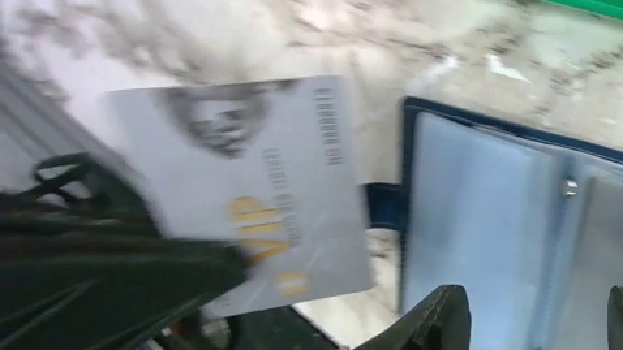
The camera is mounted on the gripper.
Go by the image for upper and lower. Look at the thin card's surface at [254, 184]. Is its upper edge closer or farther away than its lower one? closer
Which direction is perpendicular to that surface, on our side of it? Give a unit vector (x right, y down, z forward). x=0.02, y=0.61, z=-0.79
